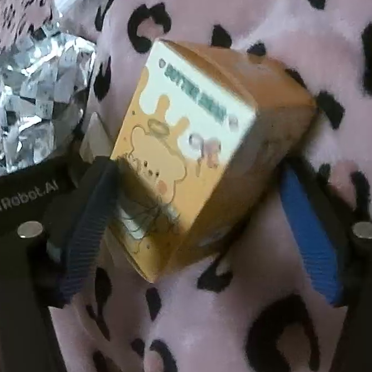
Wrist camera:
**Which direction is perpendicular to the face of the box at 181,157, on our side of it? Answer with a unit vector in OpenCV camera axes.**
(-0.67, 0.17, -0.72)

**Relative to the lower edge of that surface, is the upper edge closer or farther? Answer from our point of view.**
closer

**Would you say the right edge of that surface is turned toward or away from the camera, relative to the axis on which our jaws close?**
toward

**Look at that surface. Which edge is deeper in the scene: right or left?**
left

